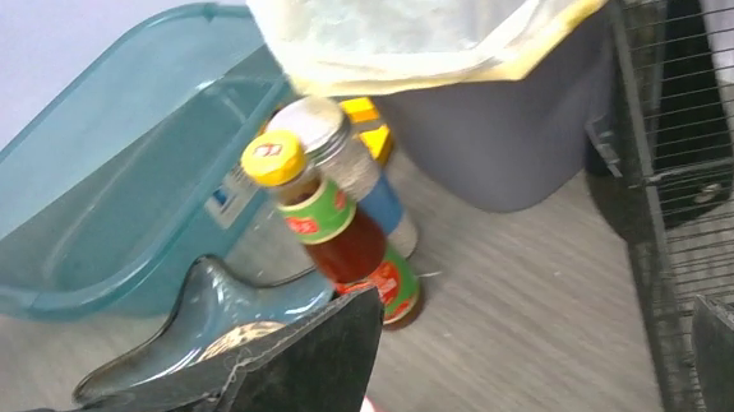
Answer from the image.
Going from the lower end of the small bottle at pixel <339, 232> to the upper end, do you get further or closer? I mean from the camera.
closer
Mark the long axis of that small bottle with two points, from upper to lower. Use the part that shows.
<250, 142> and <419, 313>
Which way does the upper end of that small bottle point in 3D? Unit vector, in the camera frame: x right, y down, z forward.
(-0.48, -0.59, -0.65)
